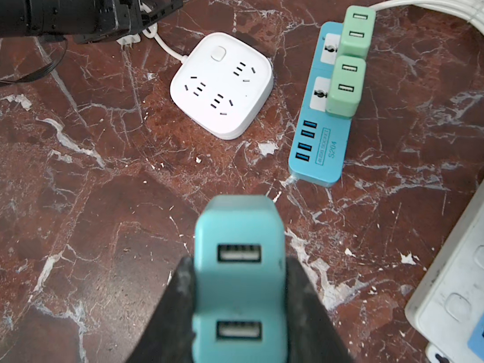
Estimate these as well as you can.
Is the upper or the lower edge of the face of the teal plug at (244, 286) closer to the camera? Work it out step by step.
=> Normal (right, down, forward): [0.00, 0.07, -1.00]
Result: the upper edge
